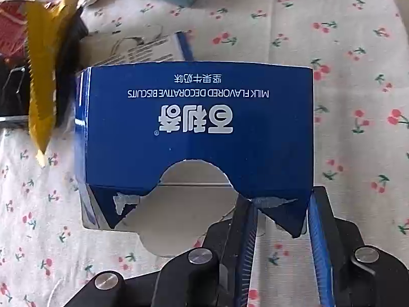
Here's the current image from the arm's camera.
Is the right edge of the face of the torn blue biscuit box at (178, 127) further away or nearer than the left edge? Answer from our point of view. Nearer
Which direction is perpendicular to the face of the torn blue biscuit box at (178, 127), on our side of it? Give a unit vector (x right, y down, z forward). (-0.13, 0.03, -0.99)
